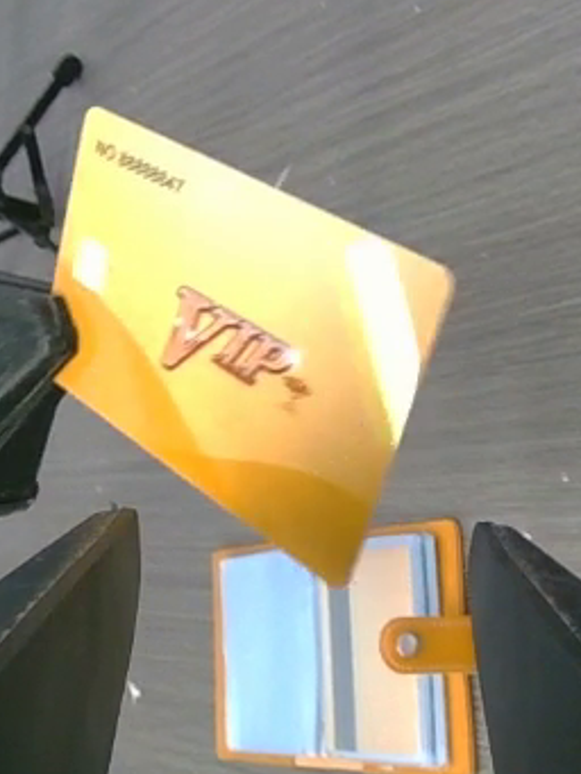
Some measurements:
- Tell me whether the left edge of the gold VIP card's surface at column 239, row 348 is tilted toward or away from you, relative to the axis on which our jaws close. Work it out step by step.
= Normal (right, down, forward): [-0.62, 0.08, -0.78]
Line between the fingertips: [1.00, 0.00, -0.02]
Result: away from me
